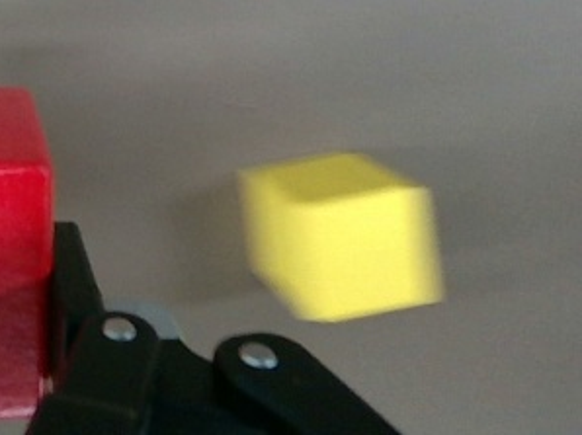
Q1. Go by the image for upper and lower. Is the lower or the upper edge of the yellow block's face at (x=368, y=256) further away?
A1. Lower.

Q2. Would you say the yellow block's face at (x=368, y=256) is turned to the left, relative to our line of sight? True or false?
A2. False.

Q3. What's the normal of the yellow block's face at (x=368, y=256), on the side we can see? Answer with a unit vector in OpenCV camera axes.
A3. [0.36, 0.35, -0.87]

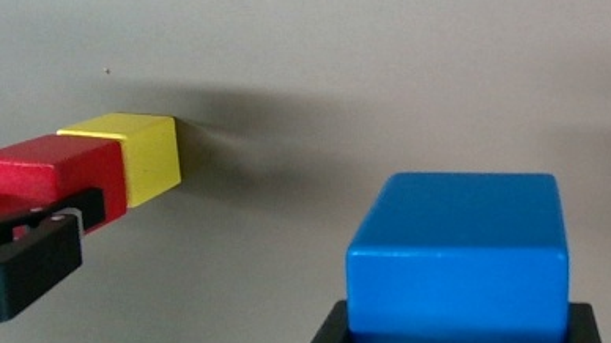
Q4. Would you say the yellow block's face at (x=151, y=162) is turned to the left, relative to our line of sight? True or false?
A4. False.

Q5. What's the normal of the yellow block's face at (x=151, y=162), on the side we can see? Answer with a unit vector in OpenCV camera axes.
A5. [0.90, 0.07, -0.42]

